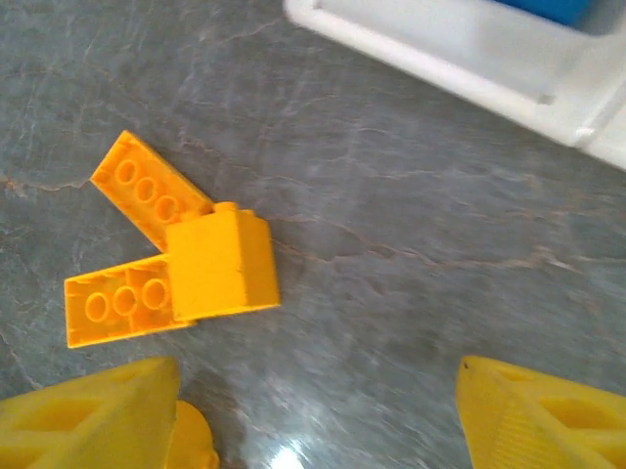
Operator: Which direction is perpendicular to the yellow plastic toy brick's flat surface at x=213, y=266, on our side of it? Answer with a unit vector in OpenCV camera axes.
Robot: [-0.31, -0.14, -0.94]
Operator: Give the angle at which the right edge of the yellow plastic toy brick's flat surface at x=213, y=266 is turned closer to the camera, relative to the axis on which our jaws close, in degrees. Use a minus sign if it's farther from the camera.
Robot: 17
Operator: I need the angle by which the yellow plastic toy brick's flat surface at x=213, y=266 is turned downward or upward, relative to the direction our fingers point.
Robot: Up by 35 degrees
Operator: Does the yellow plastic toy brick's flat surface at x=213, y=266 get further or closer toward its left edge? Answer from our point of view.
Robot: Further
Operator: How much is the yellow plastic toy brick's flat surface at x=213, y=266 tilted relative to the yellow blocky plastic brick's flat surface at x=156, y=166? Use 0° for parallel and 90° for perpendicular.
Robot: 5 degrees
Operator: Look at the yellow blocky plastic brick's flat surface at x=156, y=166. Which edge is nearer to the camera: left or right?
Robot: Right
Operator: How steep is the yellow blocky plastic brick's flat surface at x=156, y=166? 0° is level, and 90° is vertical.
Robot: 5 degrees
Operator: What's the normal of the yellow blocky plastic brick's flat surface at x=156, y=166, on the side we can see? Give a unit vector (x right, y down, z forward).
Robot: [-0.34, -0.05, -0.94]
